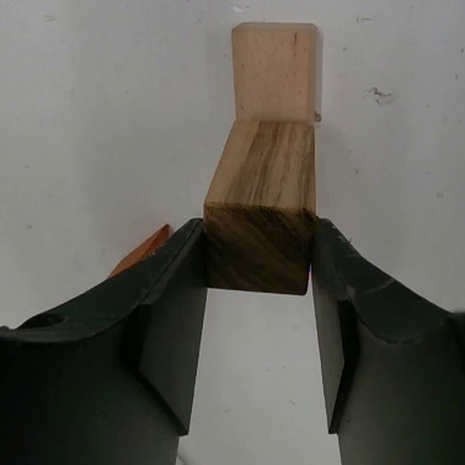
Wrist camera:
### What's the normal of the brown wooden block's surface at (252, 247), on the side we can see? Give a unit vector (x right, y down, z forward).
(-0.19, 0.56, -0.80)

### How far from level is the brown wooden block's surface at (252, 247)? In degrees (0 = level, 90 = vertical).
5°

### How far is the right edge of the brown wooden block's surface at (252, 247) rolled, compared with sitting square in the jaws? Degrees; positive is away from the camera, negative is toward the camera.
-7

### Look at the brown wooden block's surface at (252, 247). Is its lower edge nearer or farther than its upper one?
farther

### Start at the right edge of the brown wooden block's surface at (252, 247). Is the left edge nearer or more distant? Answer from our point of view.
more distant

